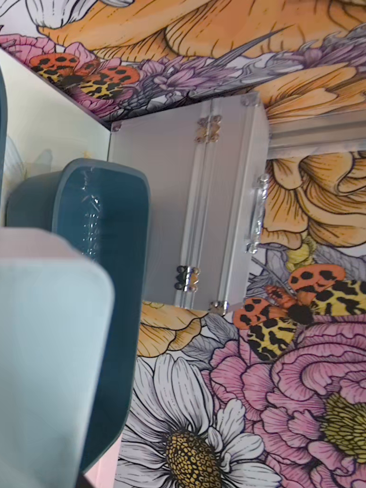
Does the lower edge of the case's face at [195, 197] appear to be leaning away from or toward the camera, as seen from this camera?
toward the camera
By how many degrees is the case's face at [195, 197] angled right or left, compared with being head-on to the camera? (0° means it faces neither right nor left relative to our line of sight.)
11 deg left
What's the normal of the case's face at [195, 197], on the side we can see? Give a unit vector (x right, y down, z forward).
x=-0.20, y=-0.08, z=-0.98
